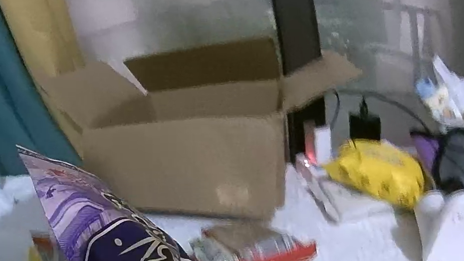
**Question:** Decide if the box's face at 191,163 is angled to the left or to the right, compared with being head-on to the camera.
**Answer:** left

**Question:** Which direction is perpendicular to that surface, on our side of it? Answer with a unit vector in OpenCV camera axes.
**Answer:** (-0.18, -0.01, -0.98)

